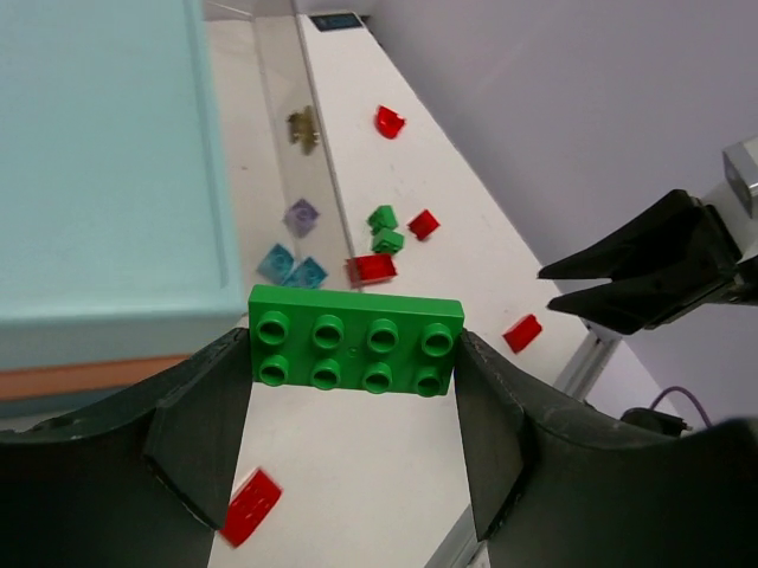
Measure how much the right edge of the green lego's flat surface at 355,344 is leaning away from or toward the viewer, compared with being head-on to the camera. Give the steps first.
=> Normal (right, down, forward): x=0.04, y=0.43, z=-0.90
Result: 0 degrees
